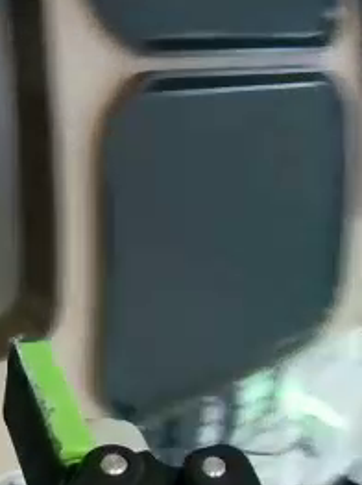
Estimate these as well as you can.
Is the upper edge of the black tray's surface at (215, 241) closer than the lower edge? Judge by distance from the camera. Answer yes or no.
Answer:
yes
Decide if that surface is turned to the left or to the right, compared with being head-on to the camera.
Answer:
right
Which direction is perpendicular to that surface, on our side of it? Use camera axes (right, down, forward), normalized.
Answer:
[0.71, 0.19, -0.68]
